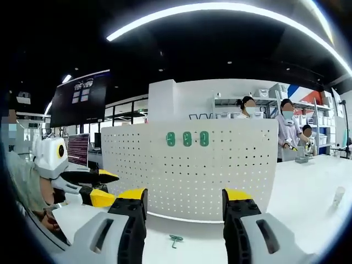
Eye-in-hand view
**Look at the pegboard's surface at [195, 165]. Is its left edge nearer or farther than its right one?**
farther

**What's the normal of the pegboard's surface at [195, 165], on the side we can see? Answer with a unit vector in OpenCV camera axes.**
[-0.31, -0.01, -0.95]

